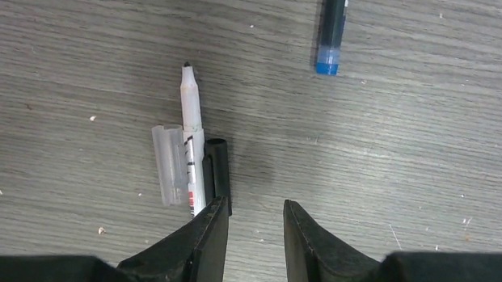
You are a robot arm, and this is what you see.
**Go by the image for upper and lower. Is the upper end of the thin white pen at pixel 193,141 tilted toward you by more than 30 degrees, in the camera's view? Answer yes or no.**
No

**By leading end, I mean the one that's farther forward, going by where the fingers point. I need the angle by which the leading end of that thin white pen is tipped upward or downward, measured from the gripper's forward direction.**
58 degrees up

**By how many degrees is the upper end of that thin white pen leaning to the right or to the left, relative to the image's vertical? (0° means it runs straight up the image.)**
4 degrees left

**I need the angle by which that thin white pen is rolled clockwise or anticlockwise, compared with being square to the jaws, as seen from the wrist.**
1 degree anticlockwise

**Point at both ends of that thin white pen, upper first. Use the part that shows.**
187,62 and 198,216

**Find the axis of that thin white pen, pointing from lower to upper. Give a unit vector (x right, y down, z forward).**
x=-0.01, y=-0.97, z=-0.23

